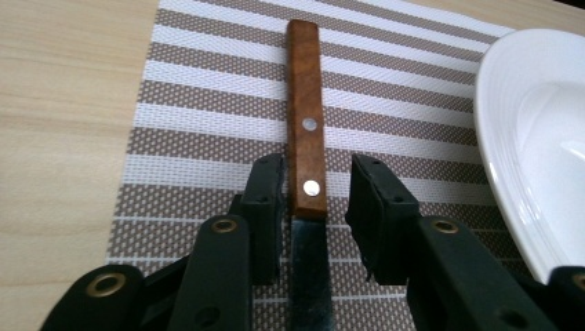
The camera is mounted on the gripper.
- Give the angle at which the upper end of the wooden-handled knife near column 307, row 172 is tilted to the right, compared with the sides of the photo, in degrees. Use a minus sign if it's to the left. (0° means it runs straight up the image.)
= -1
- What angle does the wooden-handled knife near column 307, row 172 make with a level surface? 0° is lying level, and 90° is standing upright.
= 5 degrees
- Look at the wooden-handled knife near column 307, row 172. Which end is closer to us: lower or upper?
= the lower end
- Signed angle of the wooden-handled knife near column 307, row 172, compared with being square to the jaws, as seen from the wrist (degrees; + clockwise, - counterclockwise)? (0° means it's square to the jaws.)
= 0
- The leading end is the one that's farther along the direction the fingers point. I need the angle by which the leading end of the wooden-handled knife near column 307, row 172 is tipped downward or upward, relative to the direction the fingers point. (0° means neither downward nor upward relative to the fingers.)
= upward by 49 degrees
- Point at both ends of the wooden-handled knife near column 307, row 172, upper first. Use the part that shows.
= column 303, row 19 and column 311, row 329
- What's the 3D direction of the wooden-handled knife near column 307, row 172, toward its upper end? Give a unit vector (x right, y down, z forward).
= x=0.00, y=-0.92, z=0.40
